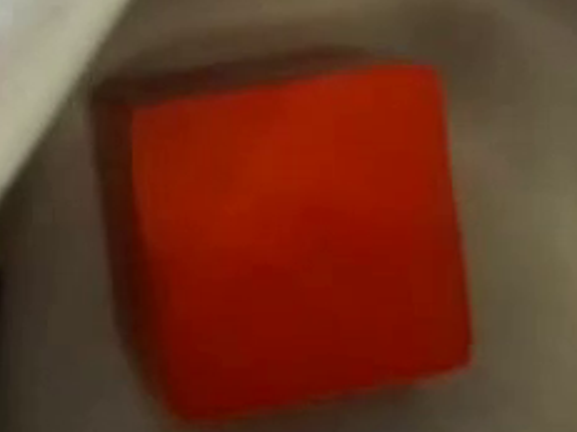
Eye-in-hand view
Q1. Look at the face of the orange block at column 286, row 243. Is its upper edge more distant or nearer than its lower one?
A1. Nearer.

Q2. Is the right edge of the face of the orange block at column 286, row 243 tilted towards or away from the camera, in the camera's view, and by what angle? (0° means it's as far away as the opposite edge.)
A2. Away from the camera by 14°.

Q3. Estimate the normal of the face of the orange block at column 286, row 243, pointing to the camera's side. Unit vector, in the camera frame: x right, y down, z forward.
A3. x=0.24, y=0.19, z=-0.95

